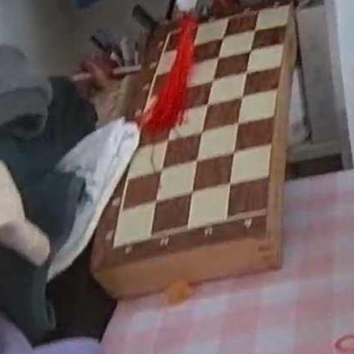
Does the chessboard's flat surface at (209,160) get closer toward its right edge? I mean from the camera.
yes
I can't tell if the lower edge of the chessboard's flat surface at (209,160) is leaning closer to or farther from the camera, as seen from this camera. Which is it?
closer
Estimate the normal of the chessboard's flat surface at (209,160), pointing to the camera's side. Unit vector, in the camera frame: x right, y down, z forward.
(-0.37, -0.63, -0.68)
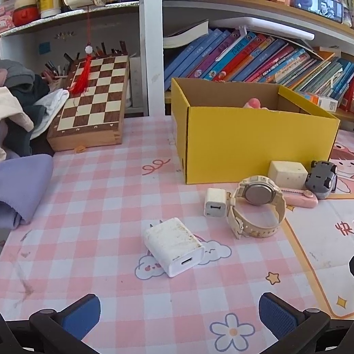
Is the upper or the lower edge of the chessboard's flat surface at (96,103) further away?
upper
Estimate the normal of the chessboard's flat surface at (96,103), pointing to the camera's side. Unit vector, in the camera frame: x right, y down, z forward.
(0.03, -0.53, -0.85)
